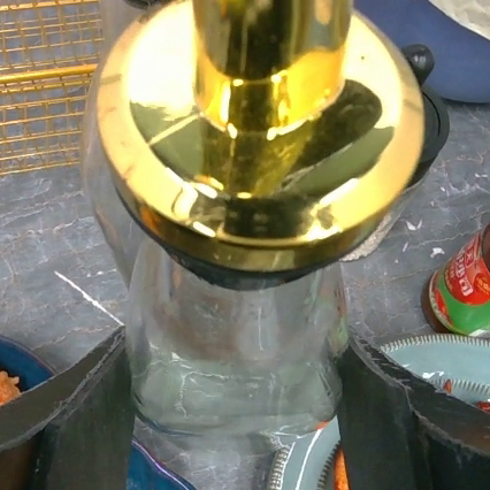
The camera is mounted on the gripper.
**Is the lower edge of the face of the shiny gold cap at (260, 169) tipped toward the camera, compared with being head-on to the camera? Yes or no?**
Yes.

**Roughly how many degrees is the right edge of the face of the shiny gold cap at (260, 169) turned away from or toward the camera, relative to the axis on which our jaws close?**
1° toward.

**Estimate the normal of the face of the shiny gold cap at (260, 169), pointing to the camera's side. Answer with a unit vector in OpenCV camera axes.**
[-0.01, -0.23, -0.97]

